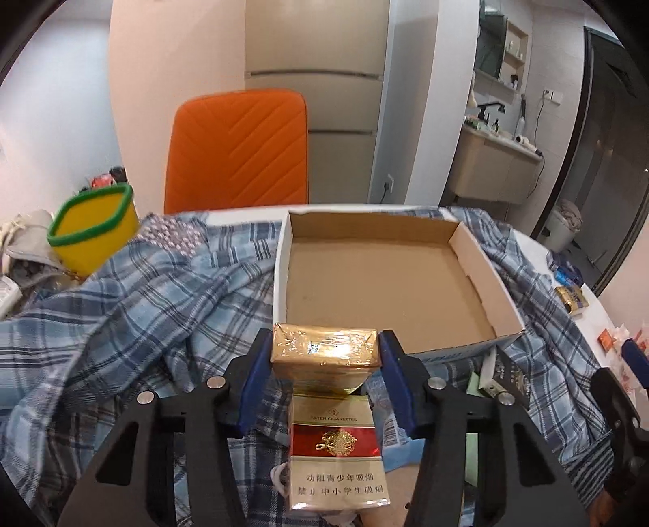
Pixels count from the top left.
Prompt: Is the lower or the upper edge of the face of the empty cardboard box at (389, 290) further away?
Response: the upper edge

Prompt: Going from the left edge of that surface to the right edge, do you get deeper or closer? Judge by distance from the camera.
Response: deeper

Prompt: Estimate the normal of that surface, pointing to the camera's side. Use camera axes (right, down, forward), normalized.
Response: x=0.08, y=-0.70, z=-0.71

